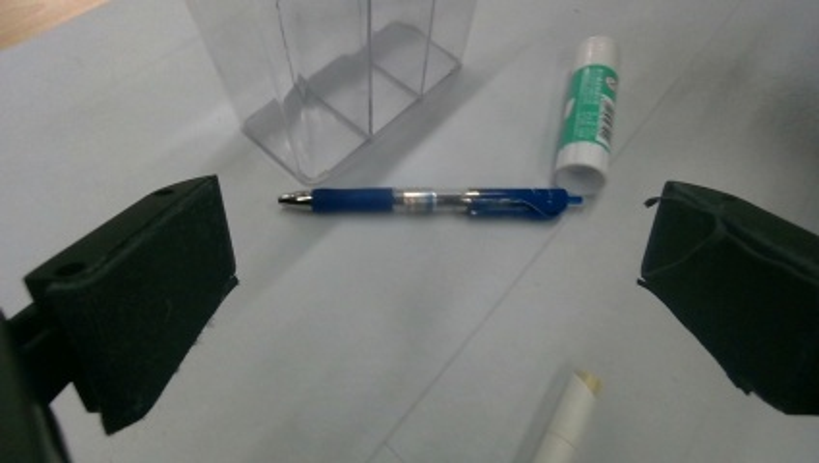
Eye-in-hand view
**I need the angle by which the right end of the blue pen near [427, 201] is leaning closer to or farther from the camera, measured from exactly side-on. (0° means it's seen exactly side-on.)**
farther from the camera by 7°

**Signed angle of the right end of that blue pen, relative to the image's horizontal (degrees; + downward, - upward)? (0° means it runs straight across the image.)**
1

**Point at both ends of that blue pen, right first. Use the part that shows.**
[580, 205] and [279, 198]

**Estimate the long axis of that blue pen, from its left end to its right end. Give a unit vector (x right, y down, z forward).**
x=1.00, y=0.02, z=0.07

